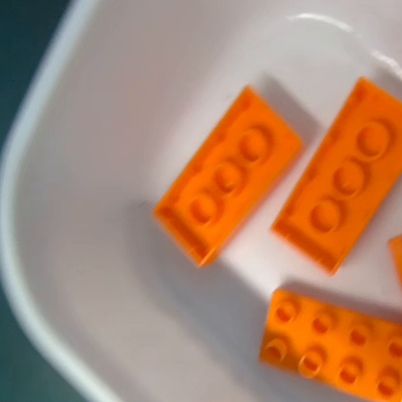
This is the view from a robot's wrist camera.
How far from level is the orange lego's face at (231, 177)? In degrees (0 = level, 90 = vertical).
1°
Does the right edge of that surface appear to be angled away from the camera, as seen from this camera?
no
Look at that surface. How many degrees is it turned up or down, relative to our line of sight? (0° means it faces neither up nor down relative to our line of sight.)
9° up
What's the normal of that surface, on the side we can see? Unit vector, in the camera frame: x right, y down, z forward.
(-0.40, -0.10, -0.91)
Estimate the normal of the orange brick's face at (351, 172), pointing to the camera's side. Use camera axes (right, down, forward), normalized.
(-0.45, -0.07, -0.89)
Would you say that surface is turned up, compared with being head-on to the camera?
yes
